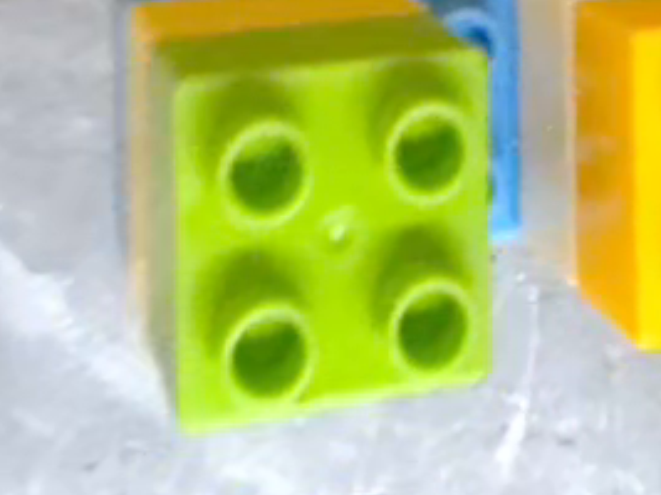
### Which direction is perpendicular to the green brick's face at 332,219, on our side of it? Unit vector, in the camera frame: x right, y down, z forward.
(0.35, 0.21, -0.92)

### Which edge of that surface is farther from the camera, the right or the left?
The right edge

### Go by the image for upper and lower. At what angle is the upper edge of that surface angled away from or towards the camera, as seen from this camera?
12° towards the camera

